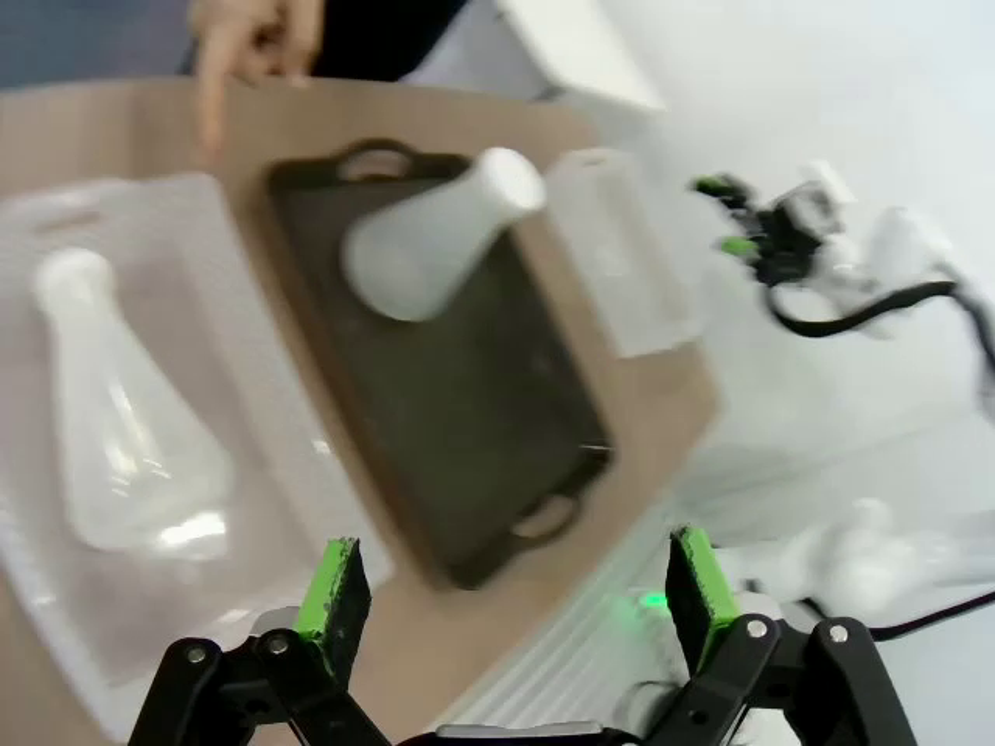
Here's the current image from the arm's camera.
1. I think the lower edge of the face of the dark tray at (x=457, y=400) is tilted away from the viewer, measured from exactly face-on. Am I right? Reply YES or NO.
NO
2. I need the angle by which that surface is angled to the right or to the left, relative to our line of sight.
Right by 41°
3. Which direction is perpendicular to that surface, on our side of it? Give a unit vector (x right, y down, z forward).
x=0.68, y=-0.31, z=-0.67
